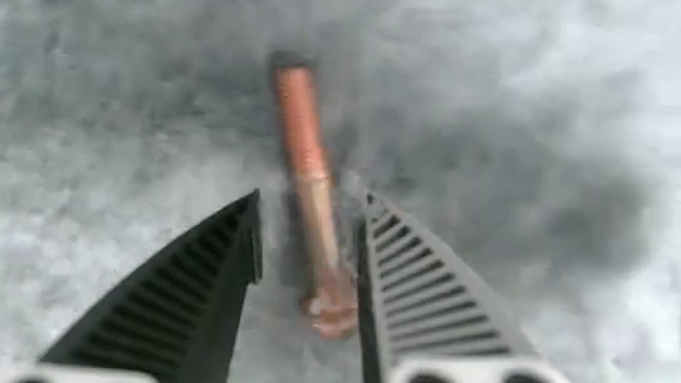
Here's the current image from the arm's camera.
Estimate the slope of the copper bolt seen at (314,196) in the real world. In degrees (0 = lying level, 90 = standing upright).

1°

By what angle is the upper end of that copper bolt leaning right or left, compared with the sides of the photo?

left by 10°

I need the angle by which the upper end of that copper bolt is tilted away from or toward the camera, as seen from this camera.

toward the camera by 22°

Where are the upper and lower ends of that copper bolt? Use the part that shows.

(290,65) and (339,337)

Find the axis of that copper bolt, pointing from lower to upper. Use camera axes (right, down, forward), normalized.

x=-0.15, y=-0.93, z=-0.35

